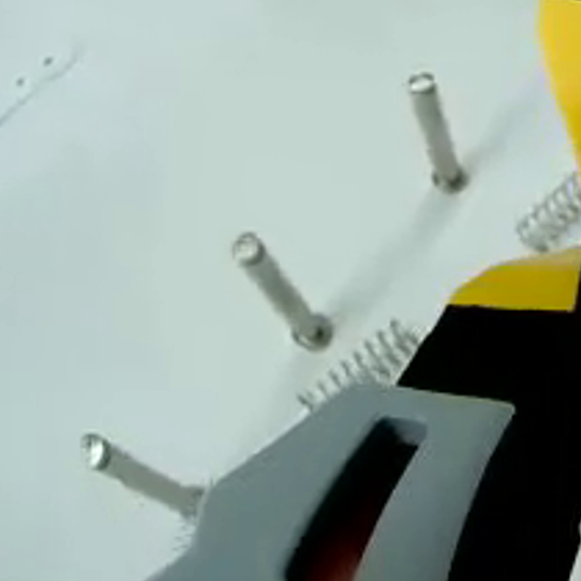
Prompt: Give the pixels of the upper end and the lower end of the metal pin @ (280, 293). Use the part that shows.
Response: (239, 237) and (325, 347)

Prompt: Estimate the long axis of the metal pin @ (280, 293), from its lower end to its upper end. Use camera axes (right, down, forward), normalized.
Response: [-0.39, -0.51, -0.77]

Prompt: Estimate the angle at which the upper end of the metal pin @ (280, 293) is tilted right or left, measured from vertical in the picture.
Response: left by 38°

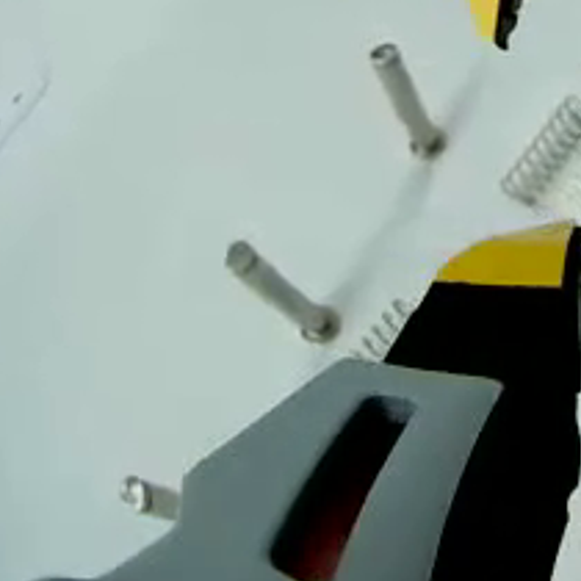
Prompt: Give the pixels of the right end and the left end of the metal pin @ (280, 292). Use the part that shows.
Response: (334, 335) and (228, 247)

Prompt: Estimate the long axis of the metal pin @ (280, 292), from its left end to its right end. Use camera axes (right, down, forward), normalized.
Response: [0.49, 0.41, 0.77]

